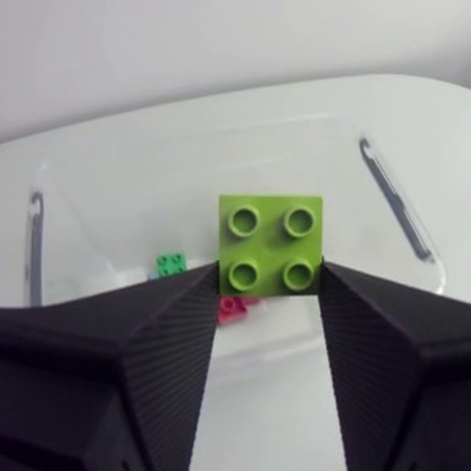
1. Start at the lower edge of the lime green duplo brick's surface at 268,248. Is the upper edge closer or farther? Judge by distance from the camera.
closer
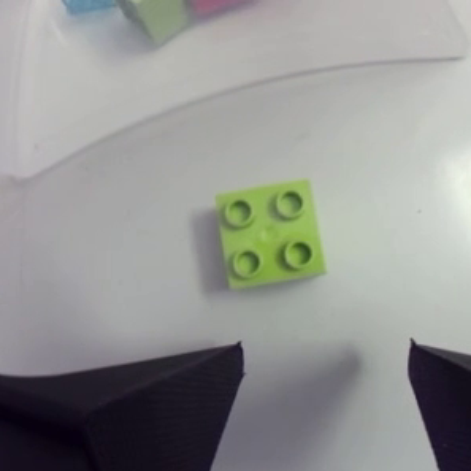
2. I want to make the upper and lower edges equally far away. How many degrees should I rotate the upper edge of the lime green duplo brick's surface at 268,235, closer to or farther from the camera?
turn it closer to the camera by 2°
